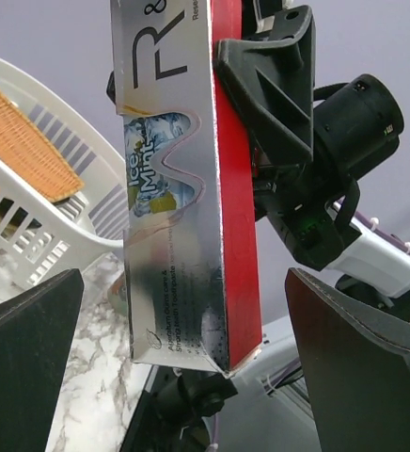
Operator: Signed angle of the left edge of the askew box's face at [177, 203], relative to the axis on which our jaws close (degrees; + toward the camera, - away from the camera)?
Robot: -29
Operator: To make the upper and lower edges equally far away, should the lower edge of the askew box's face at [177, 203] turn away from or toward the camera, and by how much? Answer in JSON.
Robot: {"turn": "away", "degrees": 5}
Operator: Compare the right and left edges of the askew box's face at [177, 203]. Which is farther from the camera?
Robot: left
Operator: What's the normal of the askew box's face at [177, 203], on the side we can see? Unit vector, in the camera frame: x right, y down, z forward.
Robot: [-0.47, -0.02, -0.88]
